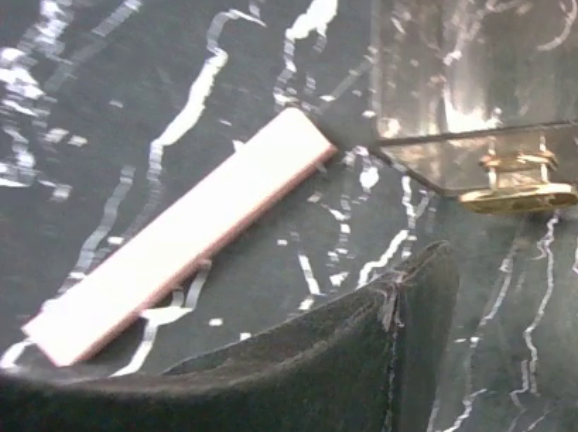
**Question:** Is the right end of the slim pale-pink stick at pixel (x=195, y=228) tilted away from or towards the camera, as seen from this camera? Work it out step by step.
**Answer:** Ends: right (x=316, y=127); left (x=42, y=355)
Axis, left to right (right, down, forward): [0.70, -0.65, -0.30]
Result: Towards.

